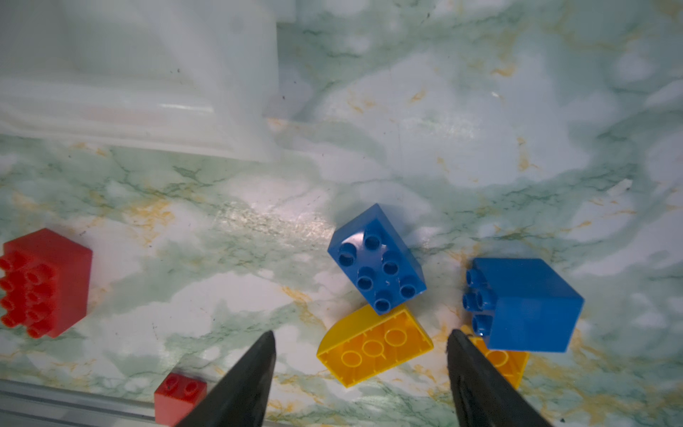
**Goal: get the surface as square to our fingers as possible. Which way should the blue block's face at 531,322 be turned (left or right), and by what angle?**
turn it 5° right

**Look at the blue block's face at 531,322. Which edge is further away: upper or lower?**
the lower edge

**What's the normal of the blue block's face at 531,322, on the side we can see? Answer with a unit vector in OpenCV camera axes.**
x=-0.14, y=0.37, z=-0.92

